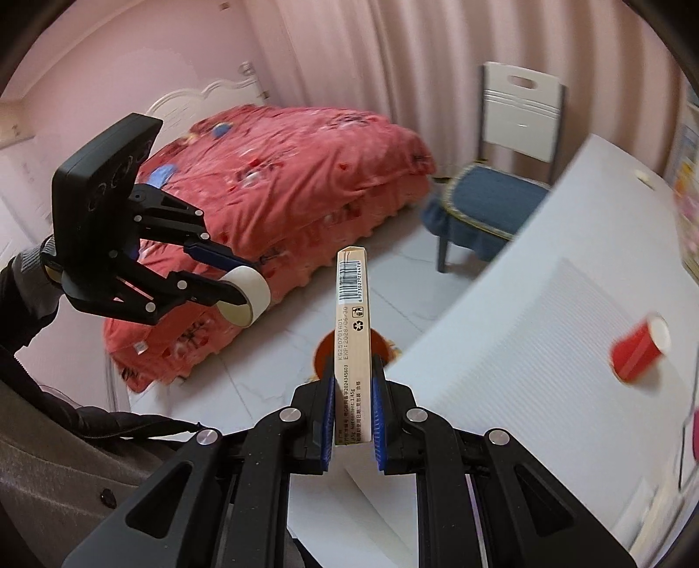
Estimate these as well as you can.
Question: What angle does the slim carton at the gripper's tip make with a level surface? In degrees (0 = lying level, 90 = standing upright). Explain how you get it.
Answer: Ends: lower column 353, row 446; upper column 353, row 246
Axis, upper to lower (right, down, forward): [0.00, 0.84, -0.54]
Up: [-0.21, -0.60, -0.77]
Result: 5°

